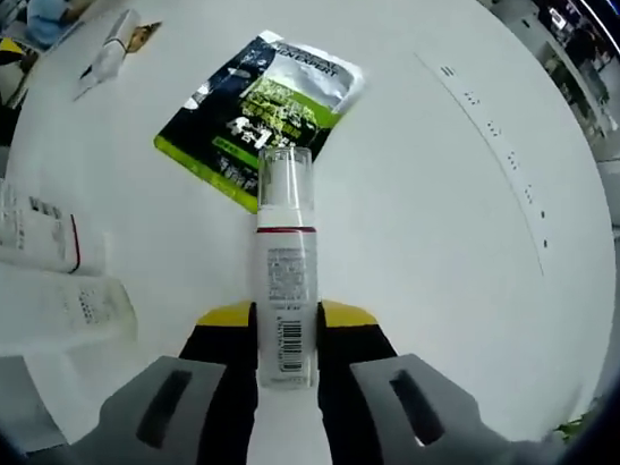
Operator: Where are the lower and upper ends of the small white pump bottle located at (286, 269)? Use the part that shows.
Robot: (287, 389) and (286, 146)
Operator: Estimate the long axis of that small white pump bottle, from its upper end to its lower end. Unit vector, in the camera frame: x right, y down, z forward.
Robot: [0.02, 0.99, -0.13]
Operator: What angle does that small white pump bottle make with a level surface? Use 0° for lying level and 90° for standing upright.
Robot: 2°
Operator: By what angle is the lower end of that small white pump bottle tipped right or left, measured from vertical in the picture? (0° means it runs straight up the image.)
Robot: 0°
